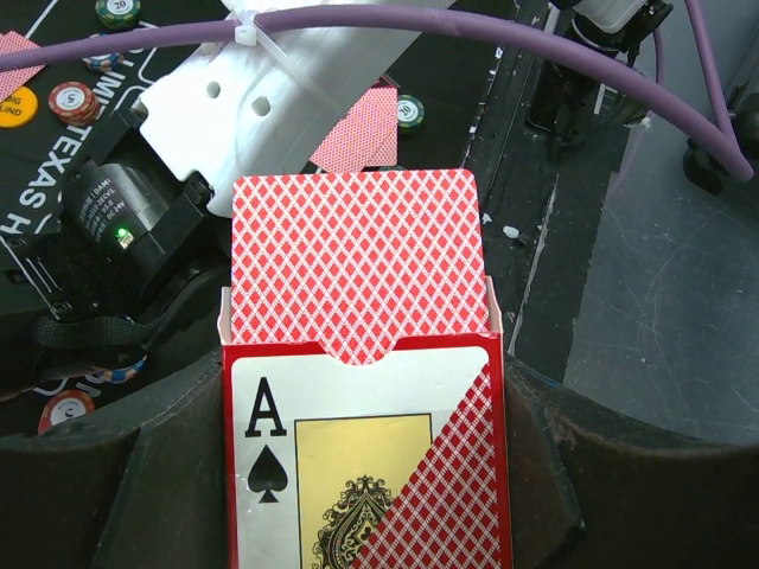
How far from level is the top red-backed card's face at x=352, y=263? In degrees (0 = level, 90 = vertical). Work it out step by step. Normal (right, down, forward): x=0.04, y=-0.29, z=-0.96
Up: x=0.11, y=-0.30, z=-0.95
Result: 4 deg
